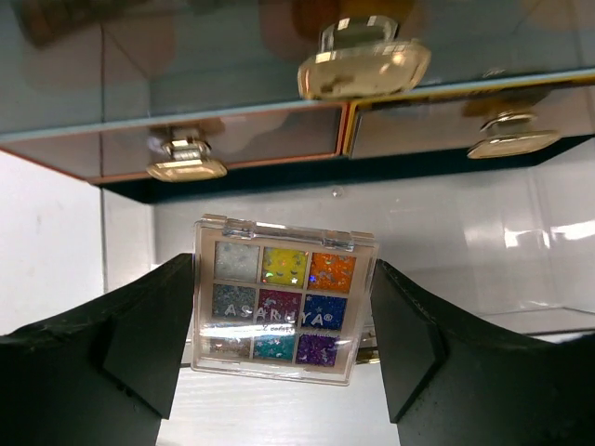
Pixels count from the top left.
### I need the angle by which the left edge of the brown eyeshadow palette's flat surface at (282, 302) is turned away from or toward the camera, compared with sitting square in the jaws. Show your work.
Normal (right, down, forward): [0.01, 0.29, -0.96]
Line between the fingertips: [1.00, 0.01, -0.01]
Result: Toward the camera by 1 degree

